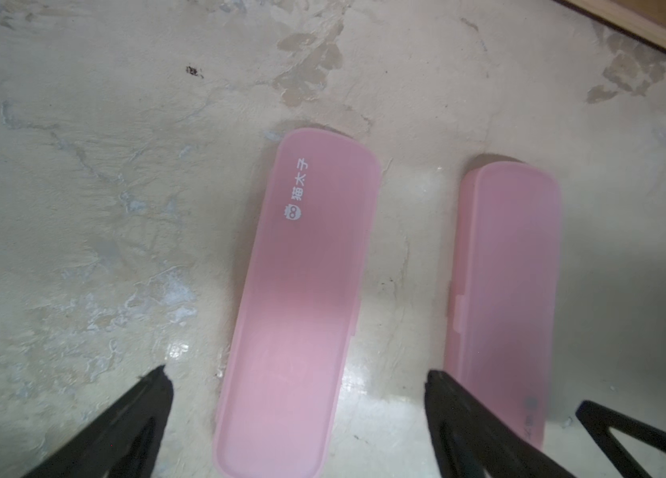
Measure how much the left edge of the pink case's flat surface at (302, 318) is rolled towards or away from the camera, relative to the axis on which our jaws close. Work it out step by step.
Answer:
Normal (right, down, forward): x=0.26, y=-0.01, z=-0.97
Line between the fingertips: x=0.99, y=-0.01, z=0.11
Result: towards by 9°
